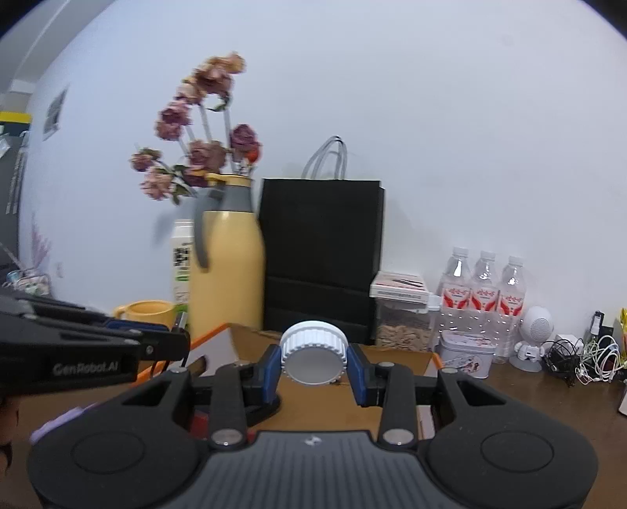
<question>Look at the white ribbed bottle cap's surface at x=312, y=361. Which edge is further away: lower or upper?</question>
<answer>The lower edge.</answer>
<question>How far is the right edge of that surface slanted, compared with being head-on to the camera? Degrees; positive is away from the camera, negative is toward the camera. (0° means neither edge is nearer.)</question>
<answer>2</answer>
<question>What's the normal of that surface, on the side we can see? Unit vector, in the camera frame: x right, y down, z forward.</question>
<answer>[0.03, 0.24, -0.97]</answer>
